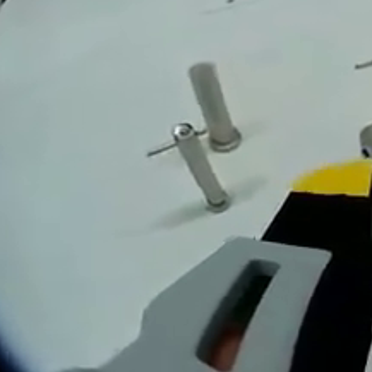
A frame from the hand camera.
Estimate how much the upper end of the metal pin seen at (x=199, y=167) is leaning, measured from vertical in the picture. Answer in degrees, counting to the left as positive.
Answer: 27
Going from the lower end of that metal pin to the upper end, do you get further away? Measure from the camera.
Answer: no
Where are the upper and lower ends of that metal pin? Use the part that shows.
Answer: (x=179, y=124) and (x=223, y=209)
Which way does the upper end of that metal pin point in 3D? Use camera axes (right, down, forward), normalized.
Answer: (-0.36, -0.61, -0.70)
